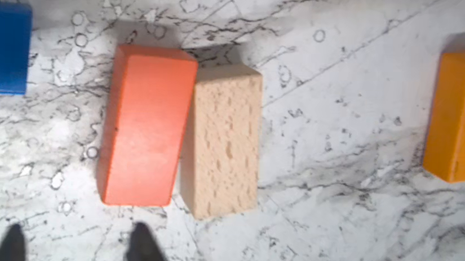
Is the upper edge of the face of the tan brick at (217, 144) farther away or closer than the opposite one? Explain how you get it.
Normal (right, down, forward): x=0.50, y=0.45, z=-0.74
Result: Closer.
